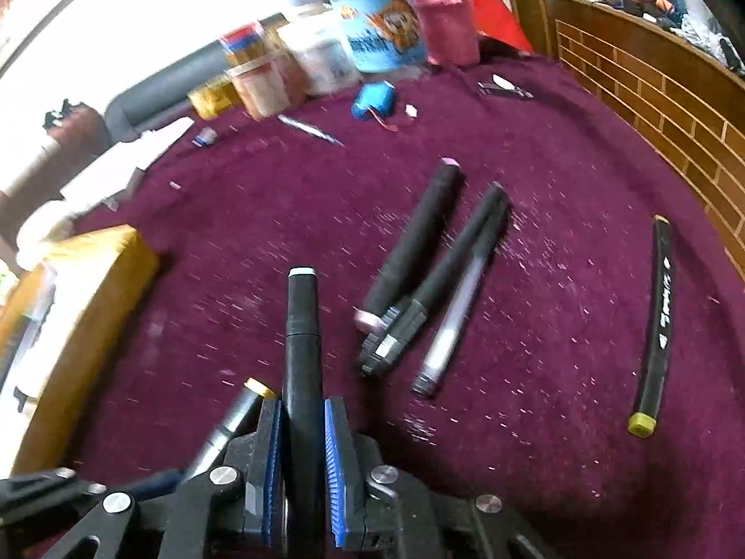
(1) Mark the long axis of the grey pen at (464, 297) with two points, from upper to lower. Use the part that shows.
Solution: (501, 196) and (417, 395)
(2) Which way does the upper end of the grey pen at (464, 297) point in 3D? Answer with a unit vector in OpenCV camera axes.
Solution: [0.46, -0.74, 0.48]
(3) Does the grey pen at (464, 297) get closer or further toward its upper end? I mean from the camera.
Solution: further
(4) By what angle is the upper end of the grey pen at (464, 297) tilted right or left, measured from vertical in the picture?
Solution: 23° right
